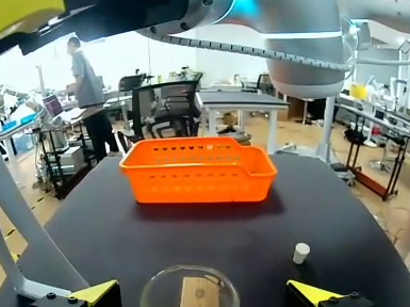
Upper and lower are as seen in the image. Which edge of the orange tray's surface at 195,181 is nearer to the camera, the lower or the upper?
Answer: Upper
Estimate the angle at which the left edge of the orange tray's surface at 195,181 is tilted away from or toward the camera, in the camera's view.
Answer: 2 degrees away
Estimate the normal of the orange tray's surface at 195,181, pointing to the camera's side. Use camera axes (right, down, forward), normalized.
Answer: [0.00, 0.52, -0.85]
